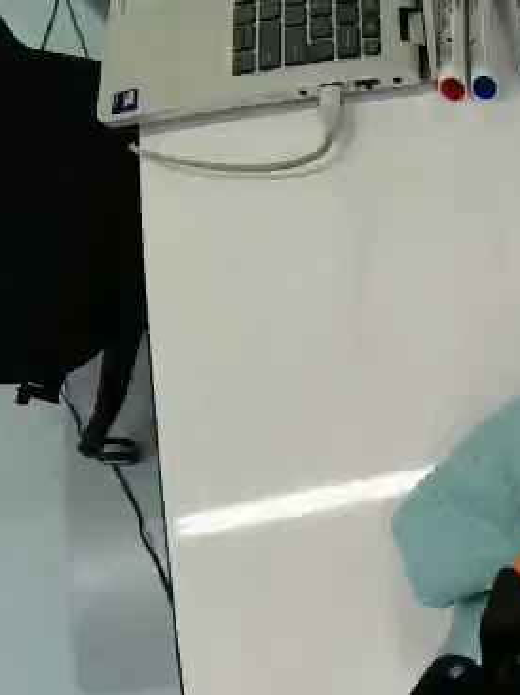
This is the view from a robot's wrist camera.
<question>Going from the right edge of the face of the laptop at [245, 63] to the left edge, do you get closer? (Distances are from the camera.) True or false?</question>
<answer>False.</answer>
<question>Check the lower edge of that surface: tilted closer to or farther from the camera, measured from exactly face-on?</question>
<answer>Closer.</answer>
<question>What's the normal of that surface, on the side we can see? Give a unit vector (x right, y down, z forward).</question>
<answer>x=-0.52, y=-0.35, z=-0.78</answer>
